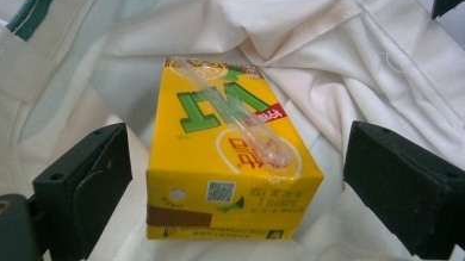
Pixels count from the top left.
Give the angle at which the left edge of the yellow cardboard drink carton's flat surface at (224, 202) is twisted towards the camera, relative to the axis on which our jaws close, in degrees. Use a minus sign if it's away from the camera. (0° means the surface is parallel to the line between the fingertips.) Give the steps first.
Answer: Normal (right, down, forward): [0.12, 0.51, -0.85]
Line between the fingertips: [1.00, 0.00, 0.08]
Result: 3
